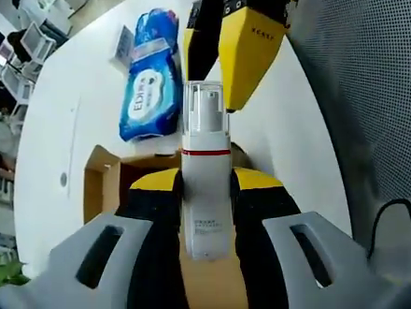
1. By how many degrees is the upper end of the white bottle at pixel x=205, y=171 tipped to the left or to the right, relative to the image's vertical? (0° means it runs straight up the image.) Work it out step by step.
Ends: upper x=201, y=81; lower x=210, y=259
Result: 3 degrees left
